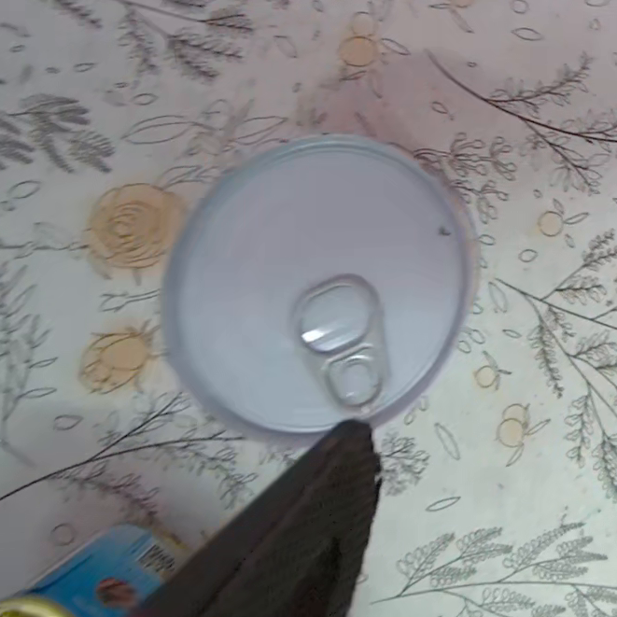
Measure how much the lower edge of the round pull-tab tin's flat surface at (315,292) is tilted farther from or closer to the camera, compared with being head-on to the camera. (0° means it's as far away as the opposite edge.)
5 degrees farther

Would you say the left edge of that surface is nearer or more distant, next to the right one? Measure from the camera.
more distant

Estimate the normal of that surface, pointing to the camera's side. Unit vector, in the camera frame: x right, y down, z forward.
(-0.26, 0.11, -0.96)

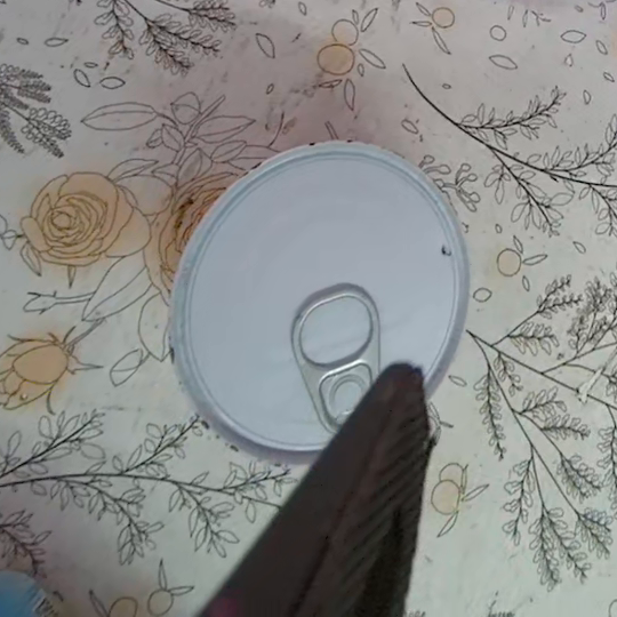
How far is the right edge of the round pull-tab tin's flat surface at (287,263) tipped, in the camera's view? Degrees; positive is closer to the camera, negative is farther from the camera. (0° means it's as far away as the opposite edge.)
0

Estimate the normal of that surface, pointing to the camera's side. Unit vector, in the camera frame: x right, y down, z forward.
(0.02, 0.02, -1.00)

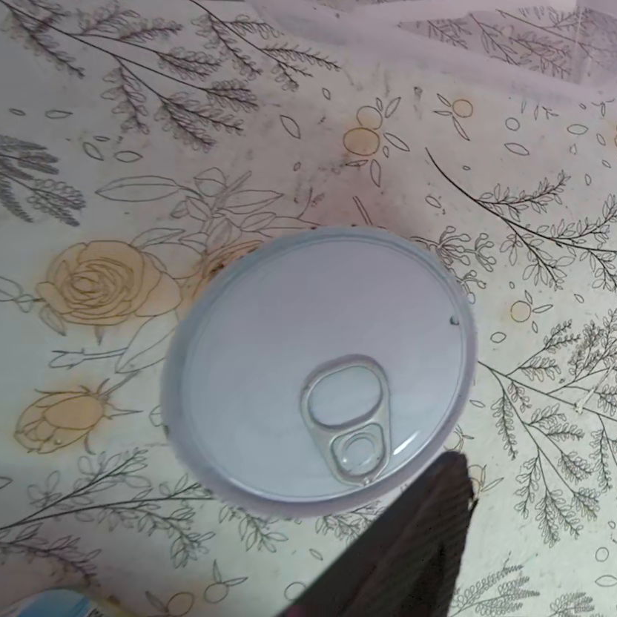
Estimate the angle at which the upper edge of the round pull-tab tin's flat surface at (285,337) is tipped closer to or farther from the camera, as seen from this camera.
6 degrees closer

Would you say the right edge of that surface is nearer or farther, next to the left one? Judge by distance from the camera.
nearer

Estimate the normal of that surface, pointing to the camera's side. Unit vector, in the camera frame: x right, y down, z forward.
(-0.12, 0.05, -0.99)

